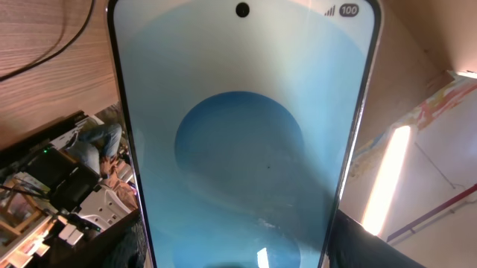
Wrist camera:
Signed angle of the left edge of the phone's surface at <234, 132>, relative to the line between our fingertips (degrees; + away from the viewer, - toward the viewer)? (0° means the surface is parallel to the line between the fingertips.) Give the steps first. Normal (right, down, forward): [-0.01, 0.39, -0.92]
Line between the fingertips: [1.00, 0.01, 0.00]
Result: 0
